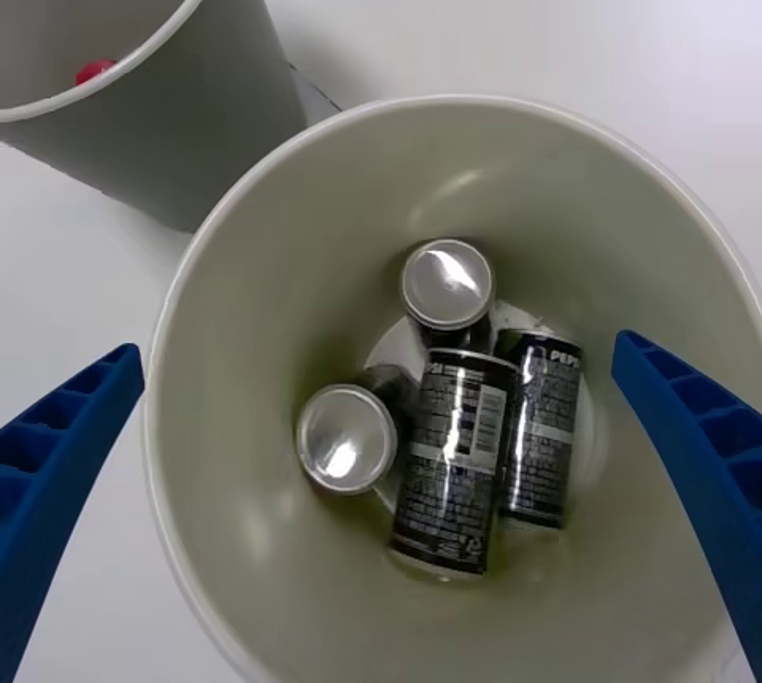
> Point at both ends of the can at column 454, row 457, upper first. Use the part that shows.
column 474, row 352 and column 431, row 574
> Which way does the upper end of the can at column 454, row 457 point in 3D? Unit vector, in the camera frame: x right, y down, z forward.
x=0.24, y=-0.97, z=0.09
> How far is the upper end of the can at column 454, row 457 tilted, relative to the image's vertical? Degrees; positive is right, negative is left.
11
